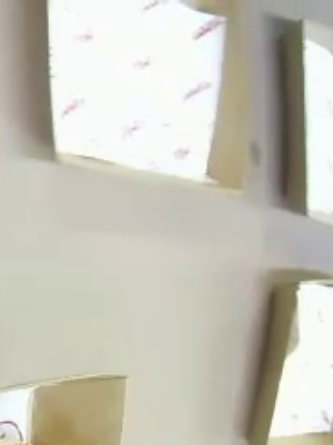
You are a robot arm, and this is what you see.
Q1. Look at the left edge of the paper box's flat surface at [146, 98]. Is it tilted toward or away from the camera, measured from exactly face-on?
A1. toward the camera

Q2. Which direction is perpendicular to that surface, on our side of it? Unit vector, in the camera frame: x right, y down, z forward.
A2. [0.60, 0.11, -0.79]

